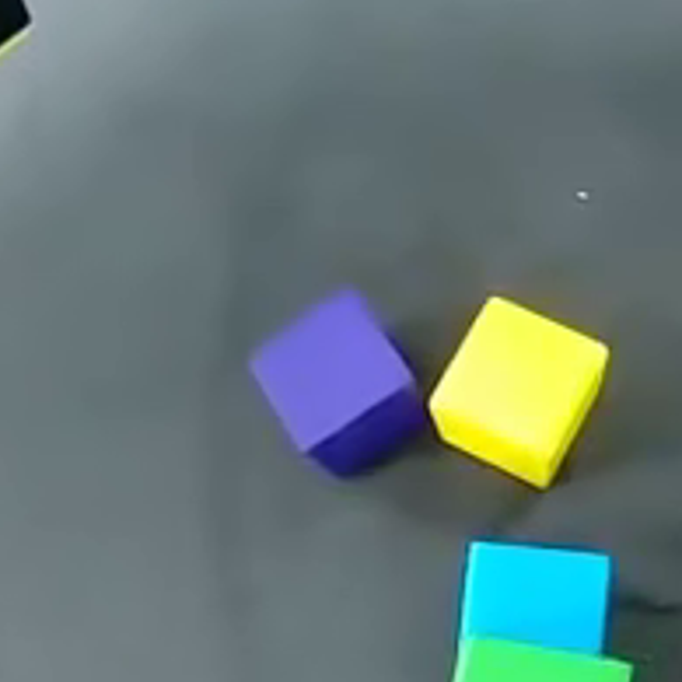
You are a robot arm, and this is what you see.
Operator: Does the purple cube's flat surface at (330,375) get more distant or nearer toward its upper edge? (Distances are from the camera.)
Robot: More distant
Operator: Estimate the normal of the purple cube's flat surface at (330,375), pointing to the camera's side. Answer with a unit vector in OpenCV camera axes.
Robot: x=-0.28, y=-0.39, z=-0.88
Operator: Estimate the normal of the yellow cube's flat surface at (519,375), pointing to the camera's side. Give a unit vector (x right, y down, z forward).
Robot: x=-0.25, y=-0.40, z=-0.88
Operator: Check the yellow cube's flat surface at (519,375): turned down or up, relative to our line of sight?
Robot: Up
